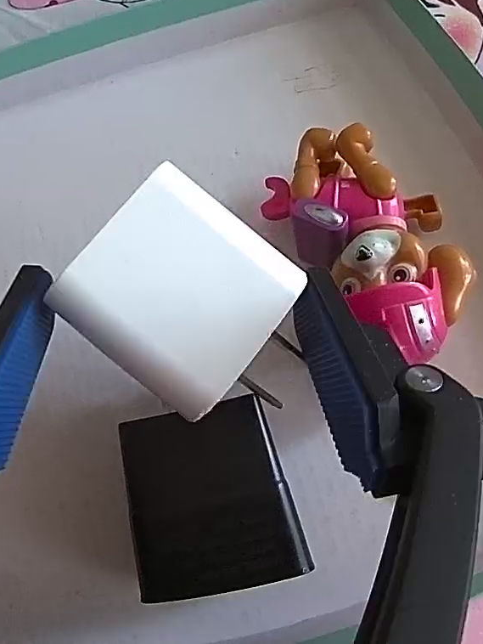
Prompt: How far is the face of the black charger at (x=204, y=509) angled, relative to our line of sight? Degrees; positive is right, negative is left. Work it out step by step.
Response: Normal (right, down, forward): x=-0.09, y=-0.33, z=-0.94
Result: -8

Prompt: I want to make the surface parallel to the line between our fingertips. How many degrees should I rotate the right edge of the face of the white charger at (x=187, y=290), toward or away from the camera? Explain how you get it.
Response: Normal (right, down, forward): x=0.23, y=-0.02, z=-0.97
Line between the fingertips: x=0.99, y=-0.02, z=0.14
Result: turn it 6 degrees toward the camera

